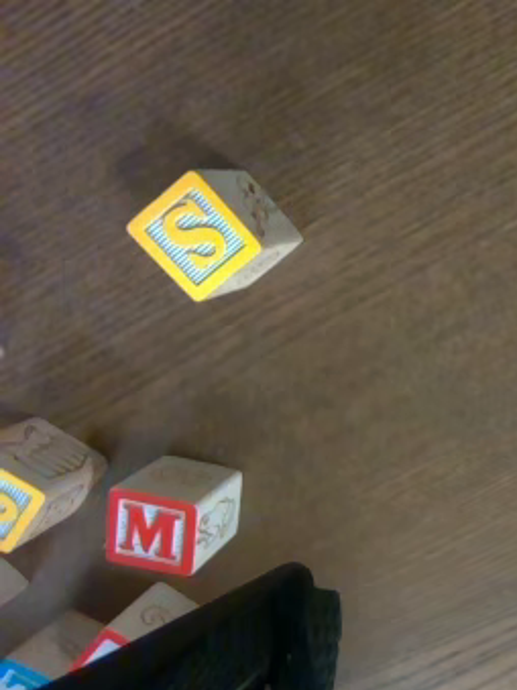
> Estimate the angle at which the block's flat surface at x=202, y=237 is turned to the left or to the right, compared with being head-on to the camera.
To the left by 28°.
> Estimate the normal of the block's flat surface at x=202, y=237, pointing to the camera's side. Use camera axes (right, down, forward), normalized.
x=-0.41, y=0.22, z=-0.89
